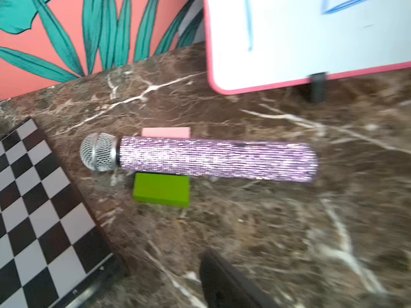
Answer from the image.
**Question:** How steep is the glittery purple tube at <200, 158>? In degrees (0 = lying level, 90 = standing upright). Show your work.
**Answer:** Ends: right <317, 164>; left <118, 153>
Axis, left to right (right, down, forward): [1.00, 0.03, 0.05]
Up: [0.04, -0.56, -0.83]
Result: 1°

